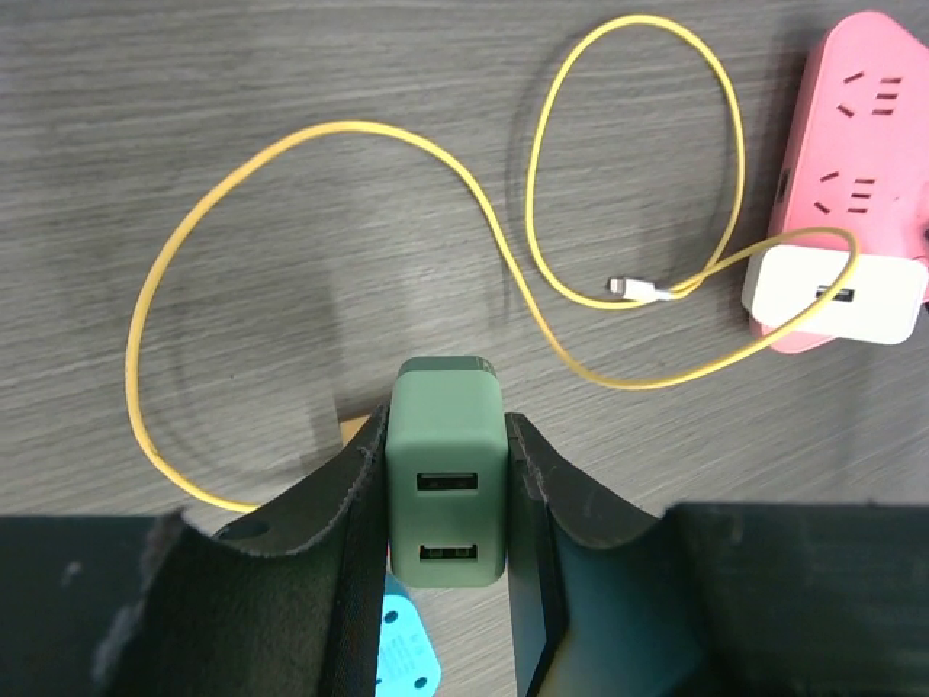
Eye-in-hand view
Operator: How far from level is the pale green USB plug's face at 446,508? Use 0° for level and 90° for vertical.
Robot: 26 degrees.
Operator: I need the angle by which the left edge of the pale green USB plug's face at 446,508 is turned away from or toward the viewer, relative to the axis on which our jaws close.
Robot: 1 degree away from the viewer.
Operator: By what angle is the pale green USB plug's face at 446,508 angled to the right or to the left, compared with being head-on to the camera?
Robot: 3 degrees to the left.
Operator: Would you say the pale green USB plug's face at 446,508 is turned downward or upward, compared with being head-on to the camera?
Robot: Downward.
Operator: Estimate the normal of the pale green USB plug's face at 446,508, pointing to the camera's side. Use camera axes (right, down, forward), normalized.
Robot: x=-0.01, y=0.35, z=-0.94
